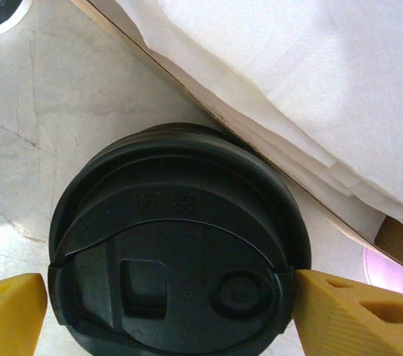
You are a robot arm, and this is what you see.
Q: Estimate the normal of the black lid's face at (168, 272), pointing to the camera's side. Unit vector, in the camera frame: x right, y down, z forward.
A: (0.04, 0.27, -0.96)
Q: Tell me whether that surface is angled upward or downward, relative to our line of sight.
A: Downward
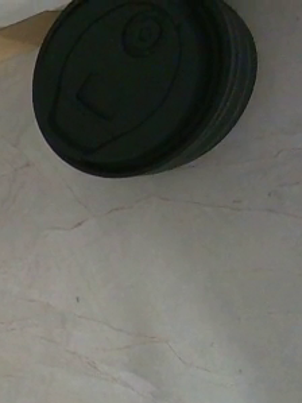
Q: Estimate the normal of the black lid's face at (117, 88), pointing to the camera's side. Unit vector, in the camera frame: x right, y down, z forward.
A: (-0.24, 0.12, -0.96)
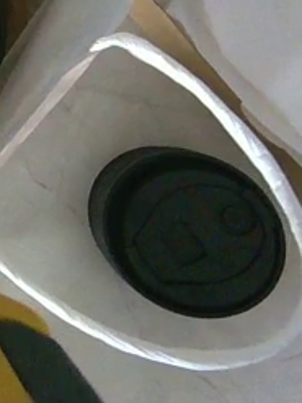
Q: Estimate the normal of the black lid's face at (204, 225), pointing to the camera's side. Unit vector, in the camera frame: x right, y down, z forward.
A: (0.25, 0.07, -0.97)
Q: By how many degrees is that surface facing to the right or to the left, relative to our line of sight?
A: To the right by 18°
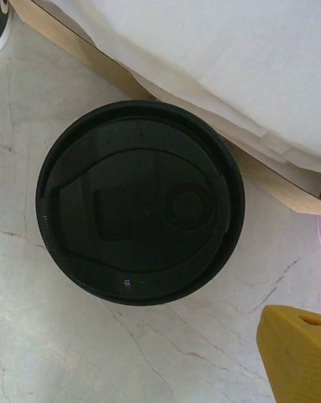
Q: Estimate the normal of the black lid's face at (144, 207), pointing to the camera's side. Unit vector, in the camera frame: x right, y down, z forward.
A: (0.02, 0.12, -0.99)
